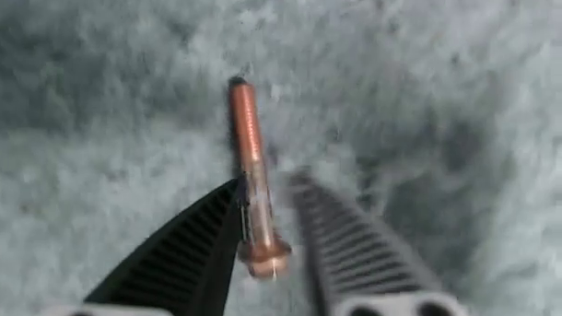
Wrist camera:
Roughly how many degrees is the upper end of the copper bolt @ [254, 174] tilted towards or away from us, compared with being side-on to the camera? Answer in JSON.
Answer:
{"direction": "towards", "degrees": 5}
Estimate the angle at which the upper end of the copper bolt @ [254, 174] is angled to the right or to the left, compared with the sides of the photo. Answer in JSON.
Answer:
{"direction": "left", "degrees": 9}
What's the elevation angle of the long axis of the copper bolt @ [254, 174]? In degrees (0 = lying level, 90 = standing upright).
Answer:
6°.
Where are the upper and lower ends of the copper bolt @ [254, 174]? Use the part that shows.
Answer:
[239, 77] and [270, 278]
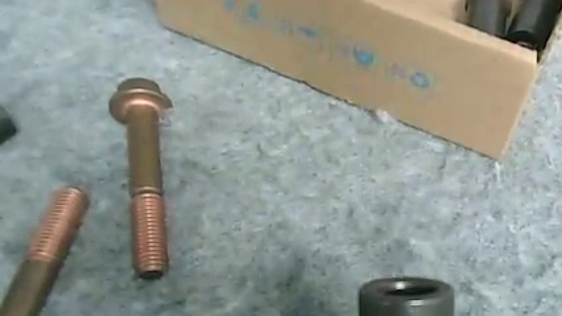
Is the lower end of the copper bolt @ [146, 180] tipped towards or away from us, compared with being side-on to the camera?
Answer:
Towards.
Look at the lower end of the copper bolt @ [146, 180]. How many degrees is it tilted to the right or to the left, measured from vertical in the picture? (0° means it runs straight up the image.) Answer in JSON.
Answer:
{"direction": "right", "degrees": 5}
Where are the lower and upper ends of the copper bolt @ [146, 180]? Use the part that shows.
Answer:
[154, 278] and [137, 78]
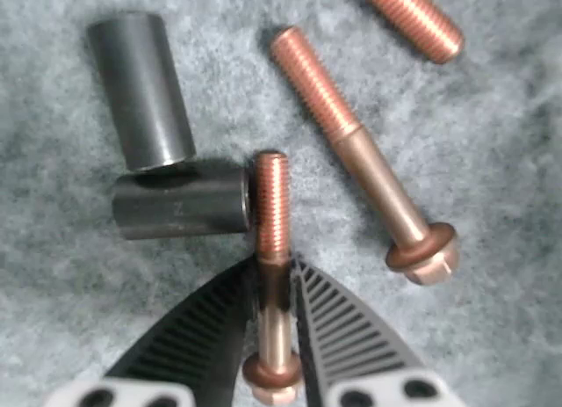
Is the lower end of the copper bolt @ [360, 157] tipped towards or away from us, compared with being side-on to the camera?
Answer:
Away.
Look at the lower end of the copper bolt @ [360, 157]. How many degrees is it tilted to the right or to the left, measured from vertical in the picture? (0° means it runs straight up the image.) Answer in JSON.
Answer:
{"direction": "right", "degrees": 34}
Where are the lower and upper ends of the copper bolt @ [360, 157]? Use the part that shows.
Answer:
[442, 280] and [279, 34]
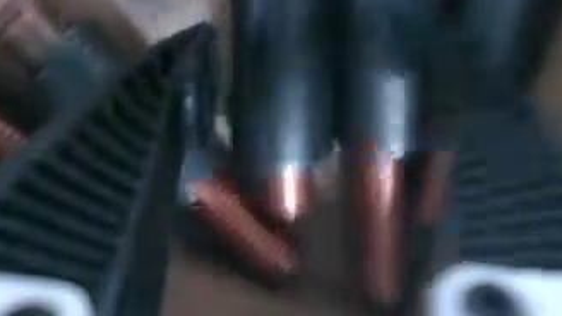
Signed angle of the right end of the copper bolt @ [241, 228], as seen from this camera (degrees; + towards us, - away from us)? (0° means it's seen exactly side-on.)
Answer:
-26
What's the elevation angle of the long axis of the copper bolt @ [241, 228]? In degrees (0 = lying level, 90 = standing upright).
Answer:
11°.
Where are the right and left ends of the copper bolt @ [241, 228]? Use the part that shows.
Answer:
[293, 276] and [191, 183]
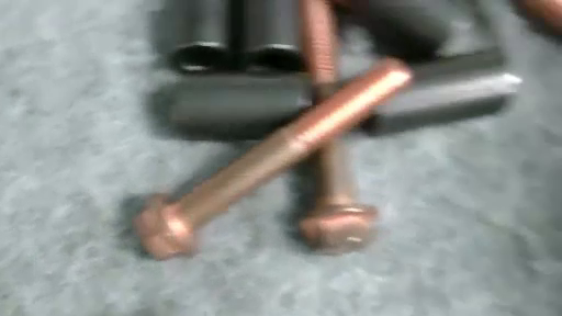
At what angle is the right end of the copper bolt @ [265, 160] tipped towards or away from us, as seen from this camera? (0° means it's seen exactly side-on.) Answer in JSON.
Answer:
{"direction": "away", "degrees": 2}
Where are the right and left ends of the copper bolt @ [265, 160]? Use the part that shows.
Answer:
[406, 64] and [142, 244]
